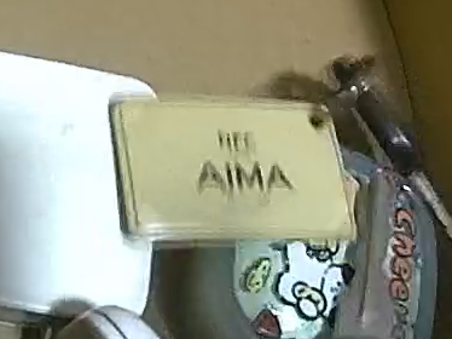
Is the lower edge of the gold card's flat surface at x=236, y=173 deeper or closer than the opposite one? closer
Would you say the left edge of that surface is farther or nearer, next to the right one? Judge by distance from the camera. nearer
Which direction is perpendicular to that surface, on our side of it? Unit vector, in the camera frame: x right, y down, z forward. (0.35, -0.34, -0.87)
